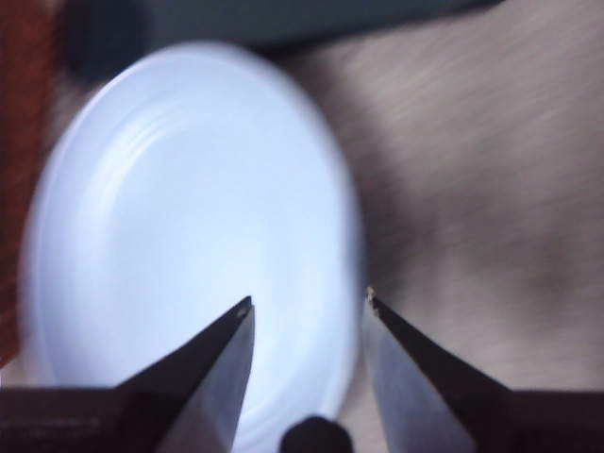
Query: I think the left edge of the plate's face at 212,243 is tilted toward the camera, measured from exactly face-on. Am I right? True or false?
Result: False.
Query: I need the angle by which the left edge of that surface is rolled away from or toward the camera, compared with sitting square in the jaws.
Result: Away by 29°.
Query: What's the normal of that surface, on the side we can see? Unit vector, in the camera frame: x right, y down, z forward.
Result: x=-0.49, y=-0.01, z=-0.87
